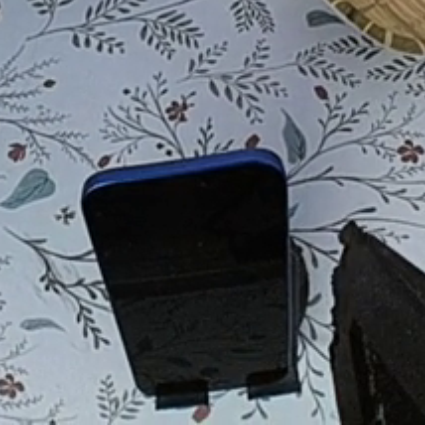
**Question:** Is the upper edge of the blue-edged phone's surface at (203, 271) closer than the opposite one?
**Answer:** yes

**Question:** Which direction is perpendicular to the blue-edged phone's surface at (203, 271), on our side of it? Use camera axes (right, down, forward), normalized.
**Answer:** (0.09, 0.71, -0.70)

